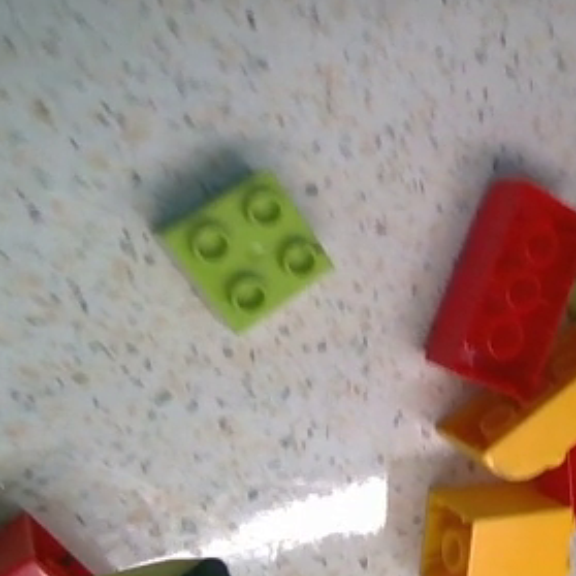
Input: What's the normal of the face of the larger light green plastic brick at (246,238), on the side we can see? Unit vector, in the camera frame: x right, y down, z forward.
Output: x=0.27, y=0.08, z=-0.96
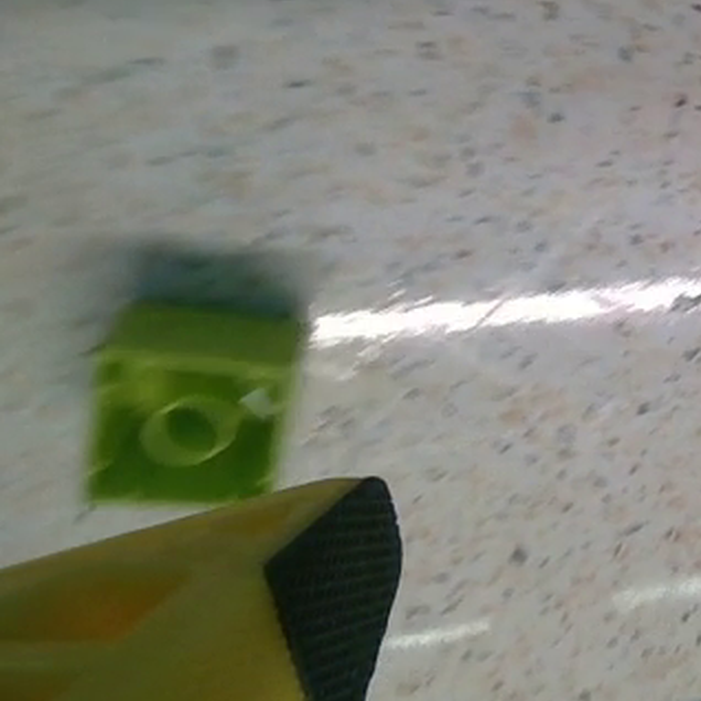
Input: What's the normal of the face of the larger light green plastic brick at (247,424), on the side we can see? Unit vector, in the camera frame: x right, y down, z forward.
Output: x=-0.12, y=0.44, z=-0.89
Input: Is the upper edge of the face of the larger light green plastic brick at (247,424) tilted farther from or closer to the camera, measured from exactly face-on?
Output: closer
